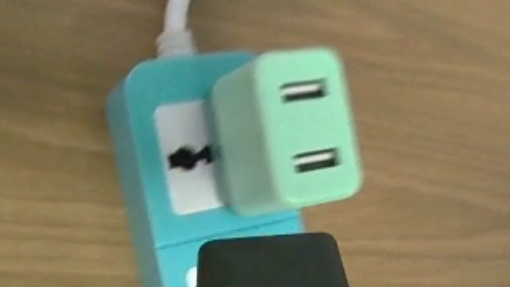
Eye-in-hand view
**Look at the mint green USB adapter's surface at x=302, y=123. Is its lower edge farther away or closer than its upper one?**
Closer.

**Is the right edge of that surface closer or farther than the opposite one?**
Farther.

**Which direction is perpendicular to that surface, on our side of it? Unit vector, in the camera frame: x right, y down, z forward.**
x=0.34, y=-0.15, z=-0.93

